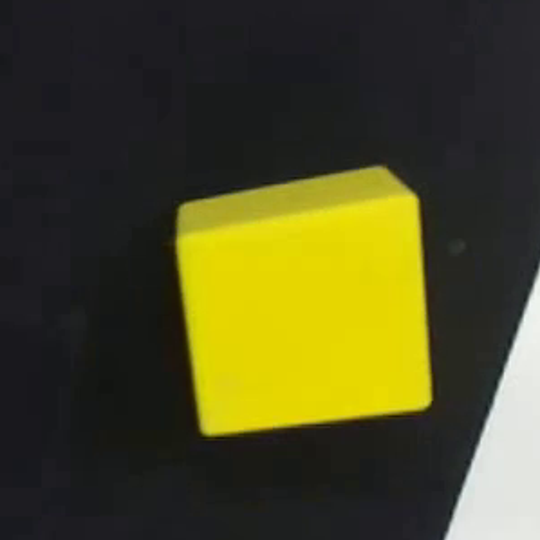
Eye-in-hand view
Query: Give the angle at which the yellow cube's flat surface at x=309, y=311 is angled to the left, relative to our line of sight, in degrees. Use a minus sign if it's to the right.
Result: -5
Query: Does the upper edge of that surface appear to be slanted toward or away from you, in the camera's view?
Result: Toward
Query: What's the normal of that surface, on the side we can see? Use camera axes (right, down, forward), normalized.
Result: x=0.07, y=0.20, z=-0.98
